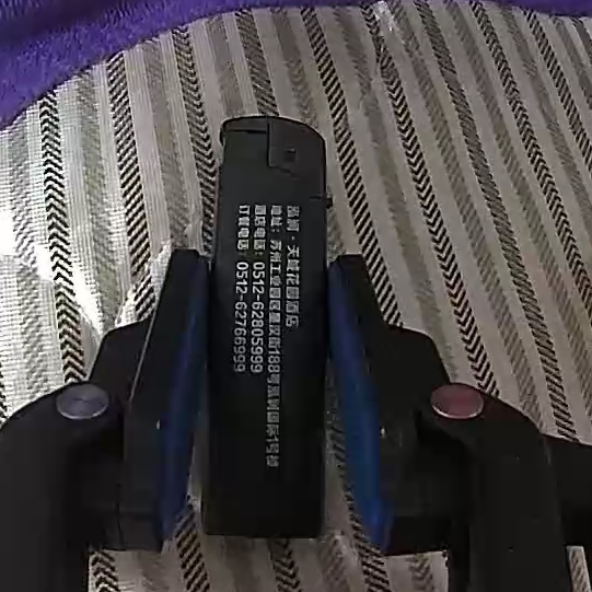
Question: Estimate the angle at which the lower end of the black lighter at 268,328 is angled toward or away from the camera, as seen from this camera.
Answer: Toward the camera by 8°.

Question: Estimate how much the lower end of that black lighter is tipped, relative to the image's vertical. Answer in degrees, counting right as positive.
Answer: -1

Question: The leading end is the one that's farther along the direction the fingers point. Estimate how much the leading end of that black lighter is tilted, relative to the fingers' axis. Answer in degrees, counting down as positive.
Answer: -48

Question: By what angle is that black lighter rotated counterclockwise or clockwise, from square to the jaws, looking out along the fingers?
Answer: Clockwise by 1°.

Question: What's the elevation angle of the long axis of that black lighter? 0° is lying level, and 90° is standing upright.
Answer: 5°.

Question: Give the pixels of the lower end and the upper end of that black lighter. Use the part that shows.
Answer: 265,537 and 270,117

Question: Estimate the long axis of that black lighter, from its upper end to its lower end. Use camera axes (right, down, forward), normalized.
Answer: x=0.00, y=0.99, z=-0.17

